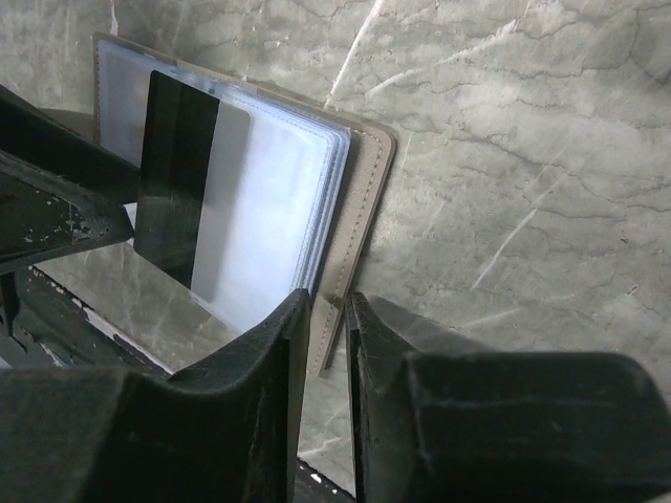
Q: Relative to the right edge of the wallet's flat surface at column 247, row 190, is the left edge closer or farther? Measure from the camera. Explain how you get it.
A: Normal (right, down, forward): [-0.55, 0.26, -0.79]
Result: Farther
